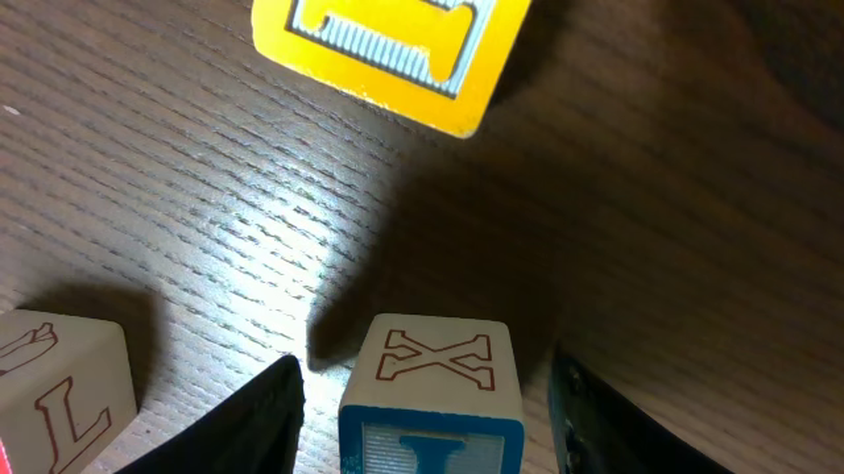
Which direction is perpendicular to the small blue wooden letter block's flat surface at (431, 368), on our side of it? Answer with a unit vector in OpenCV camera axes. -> [0.04, -0.94, -0.34]
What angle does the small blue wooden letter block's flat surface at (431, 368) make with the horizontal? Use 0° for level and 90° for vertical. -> 89°
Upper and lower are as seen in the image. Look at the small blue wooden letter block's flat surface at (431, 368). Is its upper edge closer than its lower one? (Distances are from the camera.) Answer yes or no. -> no
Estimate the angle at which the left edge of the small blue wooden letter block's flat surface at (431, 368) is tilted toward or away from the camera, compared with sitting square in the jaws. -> 2° toward the camera
